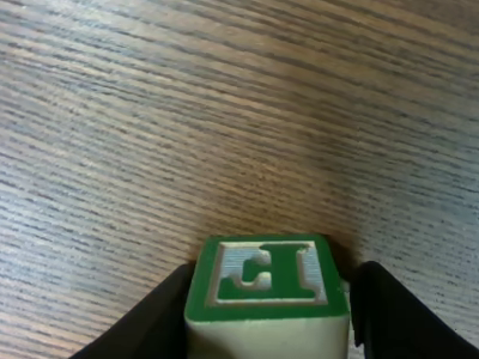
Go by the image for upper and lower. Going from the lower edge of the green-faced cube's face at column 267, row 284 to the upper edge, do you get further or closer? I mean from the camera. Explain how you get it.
Normal (right, down, forward): (-0.05, -0.90, -0.43)
Result: Further.
